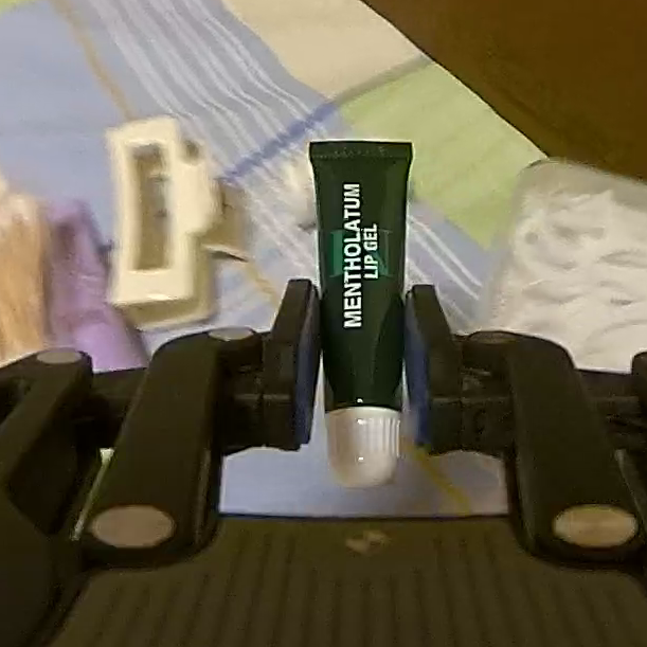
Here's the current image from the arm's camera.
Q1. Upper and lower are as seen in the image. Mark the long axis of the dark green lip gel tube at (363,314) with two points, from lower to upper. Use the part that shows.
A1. (366,486) and (360,141)

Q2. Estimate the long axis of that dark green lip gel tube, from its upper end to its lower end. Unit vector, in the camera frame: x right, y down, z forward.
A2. x=0.00, y=0.96, z=-0.27

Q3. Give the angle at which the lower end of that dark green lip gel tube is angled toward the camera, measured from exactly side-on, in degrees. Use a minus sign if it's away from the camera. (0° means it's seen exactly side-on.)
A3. 17

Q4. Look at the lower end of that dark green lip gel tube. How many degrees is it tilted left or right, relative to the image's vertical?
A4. Right by 1°.

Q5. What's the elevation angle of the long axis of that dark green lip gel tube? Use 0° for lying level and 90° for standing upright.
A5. 10°.

